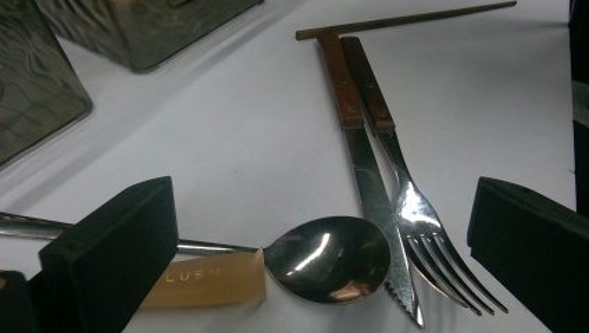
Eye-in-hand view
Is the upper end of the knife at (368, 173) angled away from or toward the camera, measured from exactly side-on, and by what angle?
38 deg away
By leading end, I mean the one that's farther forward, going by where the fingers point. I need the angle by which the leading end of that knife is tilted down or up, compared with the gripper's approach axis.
38 deg up
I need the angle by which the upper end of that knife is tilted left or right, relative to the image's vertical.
17 deg left
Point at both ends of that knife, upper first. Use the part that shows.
(325, 31) and (415, 327)
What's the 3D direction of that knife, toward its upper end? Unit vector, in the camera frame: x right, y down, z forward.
x=-0.12, y=-0.82, z=0.56
